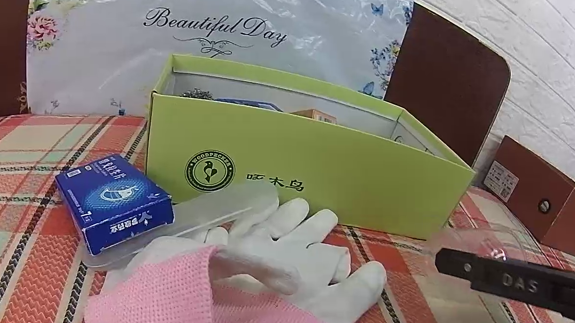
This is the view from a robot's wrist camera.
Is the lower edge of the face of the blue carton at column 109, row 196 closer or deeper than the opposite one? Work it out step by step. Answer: Normal (right, down, forward): [0.05, -0.93, -0.37]
Result: closer
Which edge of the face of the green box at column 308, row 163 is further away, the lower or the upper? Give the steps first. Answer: Normal (right, down, forward): [0.19, 0.48, -0.86]
Result: lower
